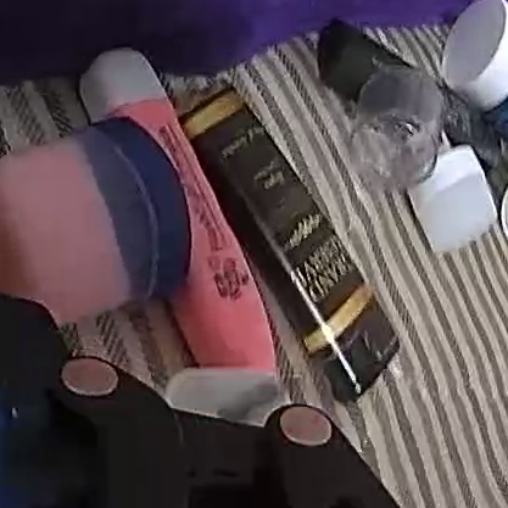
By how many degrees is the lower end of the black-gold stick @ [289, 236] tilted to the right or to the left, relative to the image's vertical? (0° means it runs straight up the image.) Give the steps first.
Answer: Ends: lower [376, 385]; upper [190, 92]
Result: to the right by 32°
